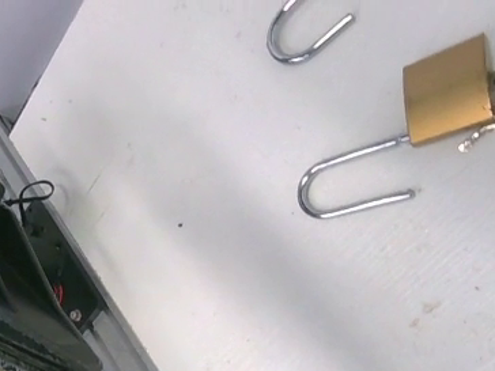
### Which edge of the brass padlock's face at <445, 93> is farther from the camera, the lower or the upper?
the upper edge

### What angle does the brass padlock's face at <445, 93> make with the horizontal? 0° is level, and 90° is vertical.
1°

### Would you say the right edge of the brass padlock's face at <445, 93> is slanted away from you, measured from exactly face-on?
no

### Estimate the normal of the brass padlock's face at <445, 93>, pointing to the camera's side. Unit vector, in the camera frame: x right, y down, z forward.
[-0.53, -0.27, -0.80]

